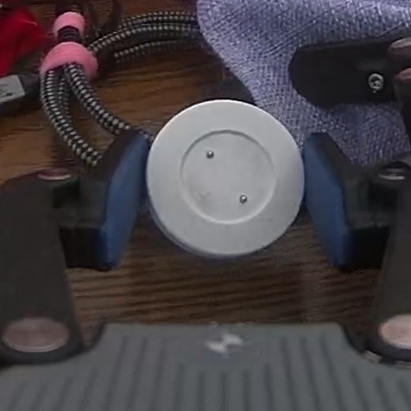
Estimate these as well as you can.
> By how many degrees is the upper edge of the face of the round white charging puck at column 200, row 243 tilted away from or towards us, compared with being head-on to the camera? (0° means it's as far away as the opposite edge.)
5 deg away from us.
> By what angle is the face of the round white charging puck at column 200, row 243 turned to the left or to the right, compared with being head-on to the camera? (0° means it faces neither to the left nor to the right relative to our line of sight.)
4 deg to the left.
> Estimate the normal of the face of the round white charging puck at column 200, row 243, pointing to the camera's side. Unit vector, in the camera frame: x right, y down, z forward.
(-0.06, -0.14, -0.99)
